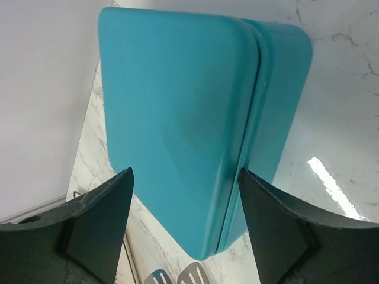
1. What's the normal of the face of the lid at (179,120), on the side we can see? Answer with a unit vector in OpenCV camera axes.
[-0.75, 0.25, -0.62]
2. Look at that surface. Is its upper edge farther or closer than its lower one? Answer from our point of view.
closer
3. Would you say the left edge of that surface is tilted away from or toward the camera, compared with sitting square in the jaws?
away
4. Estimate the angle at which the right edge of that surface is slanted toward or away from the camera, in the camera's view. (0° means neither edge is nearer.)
52 degrees toward
